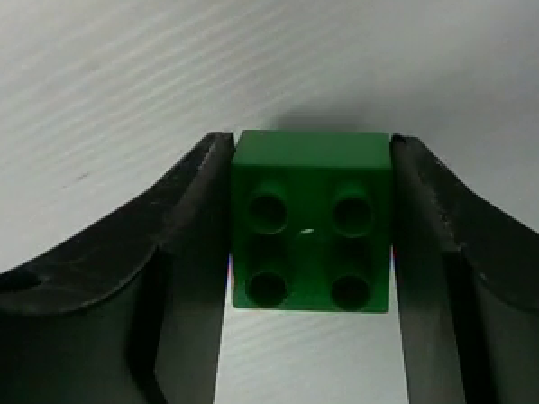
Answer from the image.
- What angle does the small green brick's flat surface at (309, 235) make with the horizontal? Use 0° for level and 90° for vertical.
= 1°.
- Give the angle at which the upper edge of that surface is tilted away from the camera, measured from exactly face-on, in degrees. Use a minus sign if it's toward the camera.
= -27
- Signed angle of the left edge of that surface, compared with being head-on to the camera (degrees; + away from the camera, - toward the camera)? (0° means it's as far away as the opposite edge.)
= 4
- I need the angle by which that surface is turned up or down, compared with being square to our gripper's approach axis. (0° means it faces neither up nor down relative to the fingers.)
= 37° up.
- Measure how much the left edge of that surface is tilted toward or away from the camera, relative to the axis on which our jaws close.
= 2° away.
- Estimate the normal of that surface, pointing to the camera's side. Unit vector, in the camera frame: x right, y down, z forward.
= (-0.11, 0.41, -0.91)
